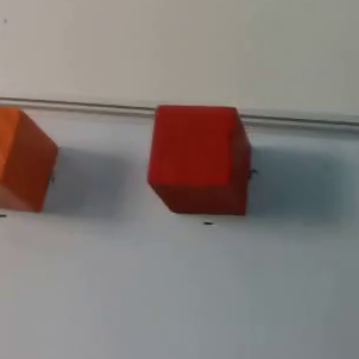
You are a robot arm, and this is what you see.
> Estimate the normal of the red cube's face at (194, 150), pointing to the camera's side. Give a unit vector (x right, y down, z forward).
[-0.27, -0.41, -0.87]
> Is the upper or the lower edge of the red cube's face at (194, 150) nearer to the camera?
lower
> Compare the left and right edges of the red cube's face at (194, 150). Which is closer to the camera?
right
